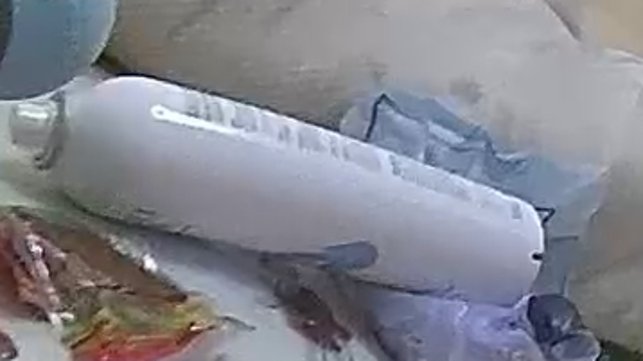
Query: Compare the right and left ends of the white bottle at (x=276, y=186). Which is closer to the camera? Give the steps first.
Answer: Ends: right (x=539, y=268); left (x=8, y=125)
Axis, left to right (right, down, forward): [0.86, 0.27, 0.43]
Result: left
